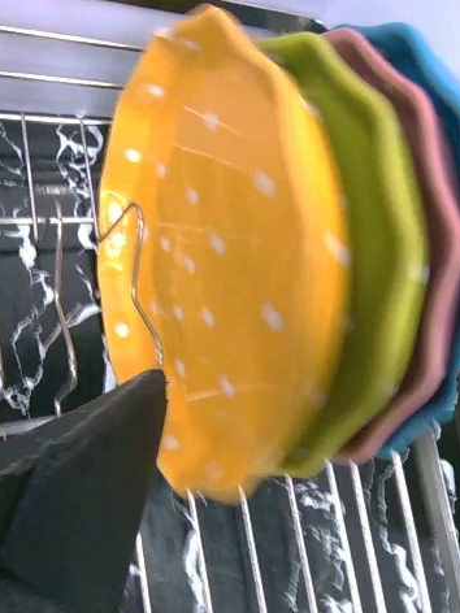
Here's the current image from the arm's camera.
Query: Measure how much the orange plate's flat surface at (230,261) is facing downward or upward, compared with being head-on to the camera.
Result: Down by 1 degree.
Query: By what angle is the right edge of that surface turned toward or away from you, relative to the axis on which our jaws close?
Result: Toward by 51 degrees.
